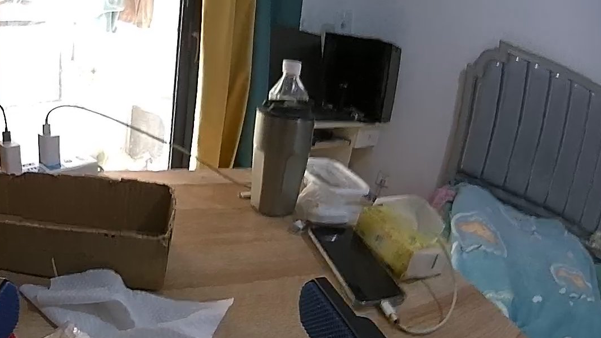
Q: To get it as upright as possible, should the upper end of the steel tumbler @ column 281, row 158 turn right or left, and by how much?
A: turn it right by 3°
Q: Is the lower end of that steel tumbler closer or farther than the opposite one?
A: farther
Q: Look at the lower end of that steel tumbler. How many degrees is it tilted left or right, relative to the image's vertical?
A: left by 7°
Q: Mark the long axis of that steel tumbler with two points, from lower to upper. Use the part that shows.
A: column 272, row 217 and column 287, row 98
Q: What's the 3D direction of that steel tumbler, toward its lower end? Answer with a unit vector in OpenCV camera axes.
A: (-0.15, 0.92, 0.35)
